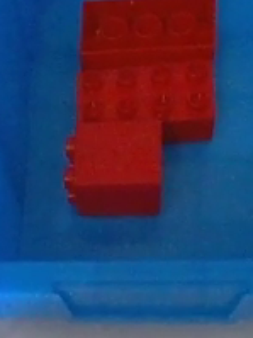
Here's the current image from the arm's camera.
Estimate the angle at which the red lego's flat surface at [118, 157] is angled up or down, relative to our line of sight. Up by 32°.
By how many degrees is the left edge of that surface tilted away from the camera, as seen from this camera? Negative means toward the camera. 4
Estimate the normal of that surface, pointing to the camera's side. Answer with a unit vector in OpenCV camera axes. [-0.05, -0.51, -0.86]
